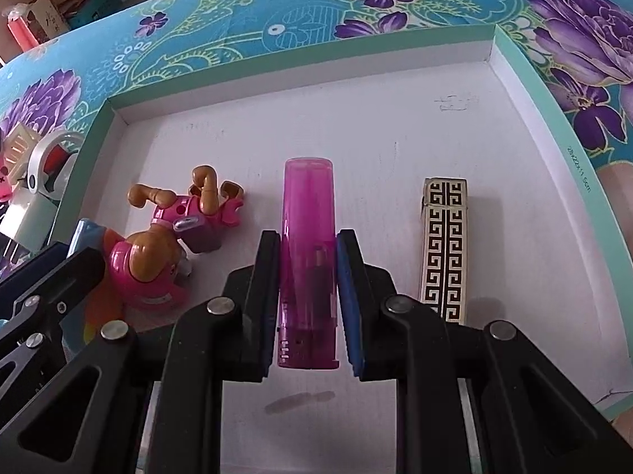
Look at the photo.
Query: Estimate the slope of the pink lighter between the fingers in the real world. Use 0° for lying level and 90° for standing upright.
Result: 6°.
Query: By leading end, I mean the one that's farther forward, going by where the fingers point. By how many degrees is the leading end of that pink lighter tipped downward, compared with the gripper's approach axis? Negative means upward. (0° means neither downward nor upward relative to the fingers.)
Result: -46
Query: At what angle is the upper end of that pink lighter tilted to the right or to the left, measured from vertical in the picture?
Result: 0°.
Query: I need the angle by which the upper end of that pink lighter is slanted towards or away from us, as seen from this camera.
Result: Away by 12°.
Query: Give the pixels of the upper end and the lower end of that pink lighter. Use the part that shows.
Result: <306, 158> and <307, 370>
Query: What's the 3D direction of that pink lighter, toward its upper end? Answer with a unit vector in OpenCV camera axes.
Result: (-0.02, -0.96, 0.27)
